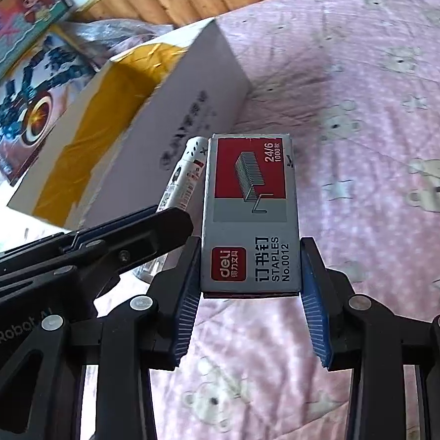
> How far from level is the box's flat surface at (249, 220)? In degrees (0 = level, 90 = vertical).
28 deg.
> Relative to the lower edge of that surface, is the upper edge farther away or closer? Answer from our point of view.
Farther away.
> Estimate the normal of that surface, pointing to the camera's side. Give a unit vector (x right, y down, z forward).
(-0.09, -0.32, -0.94)
